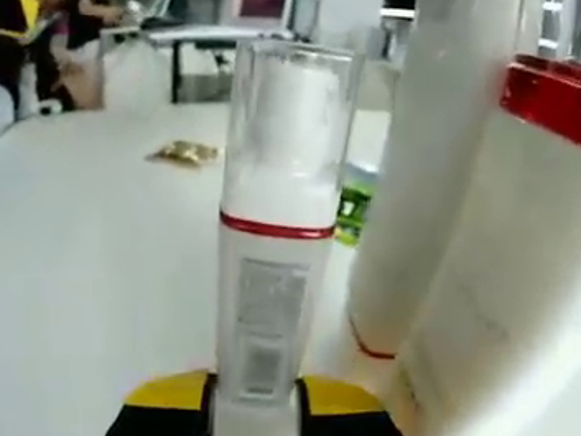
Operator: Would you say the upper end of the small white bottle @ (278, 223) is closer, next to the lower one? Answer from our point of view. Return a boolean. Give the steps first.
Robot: Ends: upper (302, 44); lower (249, 401)
Axis, lower to upper (right, down, forward): x=0.15, y=-0.92, z=-0.36
Result: true
